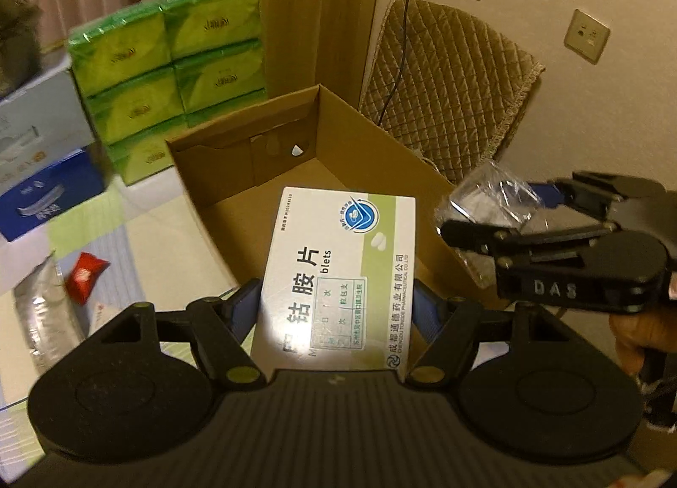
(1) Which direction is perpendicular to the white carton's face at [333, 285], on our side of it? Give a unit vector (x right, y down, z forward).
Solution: (-0.03, -0.35, -0.93)
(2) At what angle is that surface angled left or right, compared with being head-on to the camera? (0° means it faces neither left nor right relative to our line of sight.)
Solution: 3° left
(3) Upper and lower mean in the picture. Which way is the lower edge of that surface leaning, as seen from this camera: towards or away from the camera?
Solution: Towards
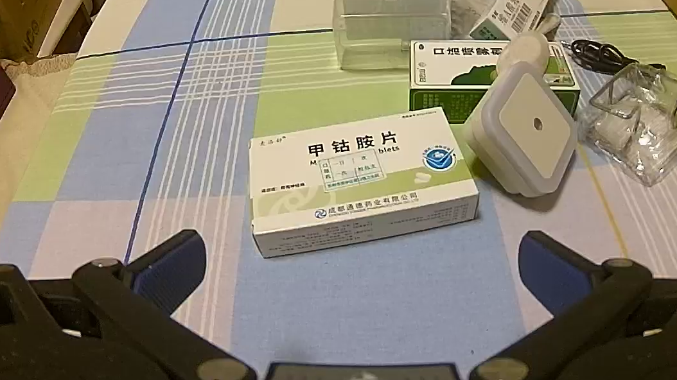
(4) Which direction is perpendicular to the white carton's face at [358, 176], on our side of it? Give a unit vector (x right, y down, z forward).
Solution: (-0.10, -0.60, -0.79)
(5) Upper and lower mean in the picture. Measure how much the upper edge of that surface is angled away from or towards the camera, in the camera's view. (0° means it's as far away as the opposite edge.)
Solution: 39° away
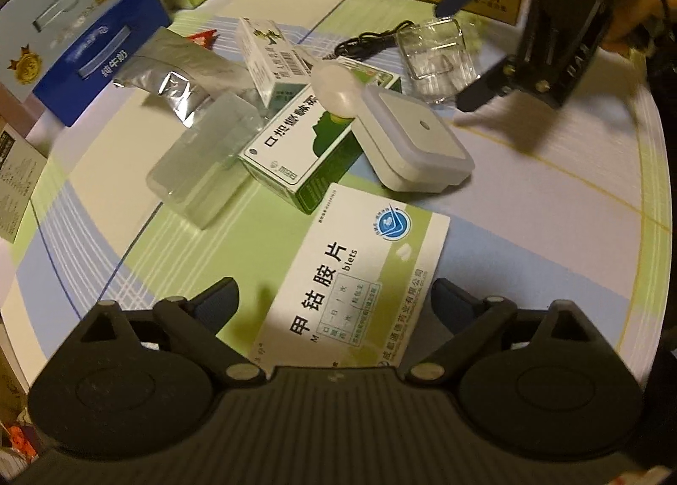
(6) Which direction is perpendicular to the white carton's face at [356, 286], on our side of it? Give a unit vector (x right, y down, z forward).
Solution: (-0.16, -0.35, -0.92)
